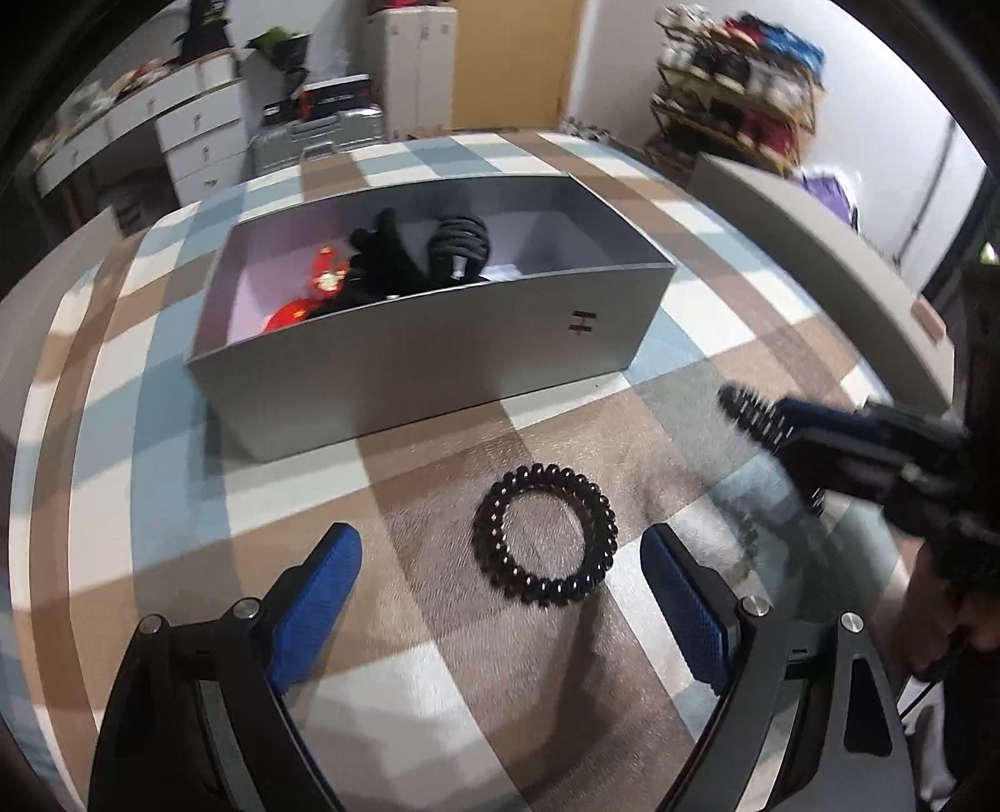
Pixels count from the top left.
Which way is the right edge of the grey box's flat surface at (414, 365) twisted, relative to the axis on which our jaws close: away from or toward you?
away from me
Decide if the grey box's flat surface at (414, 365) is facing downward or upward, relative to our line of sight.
downward
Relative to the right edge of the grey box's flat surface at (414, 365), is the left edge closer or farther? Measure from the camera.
closer
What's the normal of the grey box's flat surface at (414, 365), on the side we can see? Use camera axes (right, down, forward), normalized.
x=0.36, y=0.78, z=-0.52
